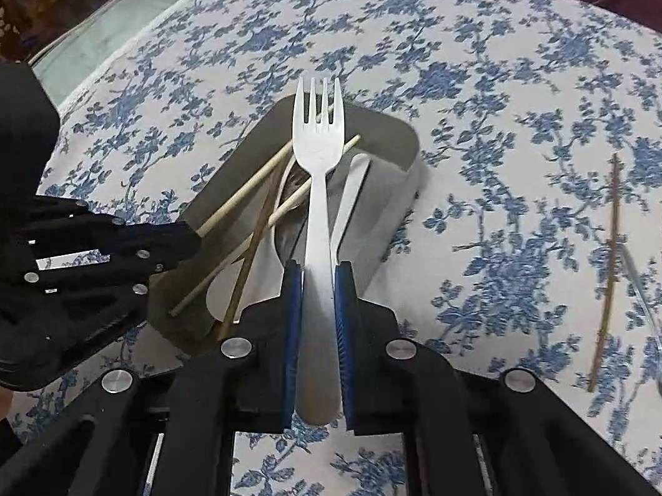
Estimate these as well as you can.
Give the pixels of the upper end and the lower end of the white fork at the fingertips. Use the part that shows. [318, 78] and [319, 425]
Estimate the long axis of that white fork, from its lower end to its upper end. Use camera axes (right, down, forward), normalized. (-0.02, -0.79, 0.61)
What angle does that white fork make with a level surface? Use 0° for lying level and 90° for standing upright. 12 degrees
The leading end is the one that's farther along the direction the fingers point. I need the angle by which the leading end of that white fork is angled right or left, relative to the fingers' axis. 0 degrees
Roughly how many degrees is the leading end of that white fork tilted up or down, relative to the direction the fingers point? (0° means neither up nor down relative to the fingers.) up by 27 degrees
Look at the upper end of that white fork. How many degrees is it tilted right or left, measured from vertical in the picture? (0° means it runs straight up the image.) 0 degrees
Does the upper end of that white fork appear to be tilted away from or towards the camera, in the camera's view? away from the camera
